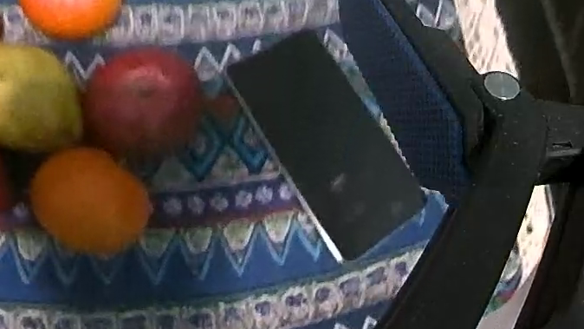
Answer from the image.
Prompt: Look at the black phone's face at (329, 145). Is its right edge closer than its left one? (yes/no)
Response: no

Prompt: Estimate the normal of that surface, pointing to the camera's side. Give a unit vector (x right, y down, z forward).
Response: x=0.31, y=-0.18, z=-0.93

